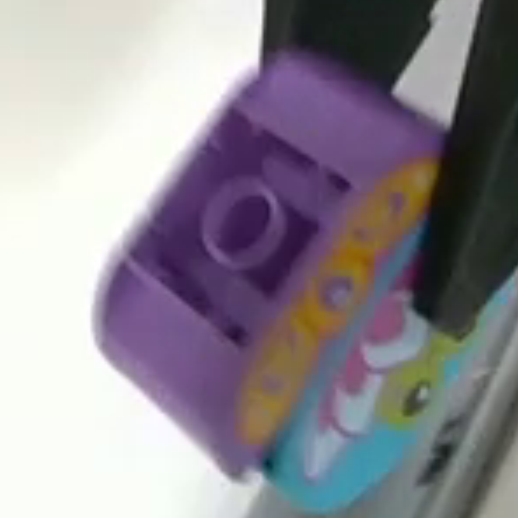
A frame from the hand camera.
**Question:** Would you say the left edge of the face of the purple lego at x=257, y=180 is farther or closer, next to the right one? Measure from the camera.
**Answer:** Farther

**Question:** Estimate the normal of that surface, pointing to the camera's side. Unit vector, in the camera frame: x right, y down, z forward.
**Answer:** x=-0.40, y=-0.32, z=-0.86

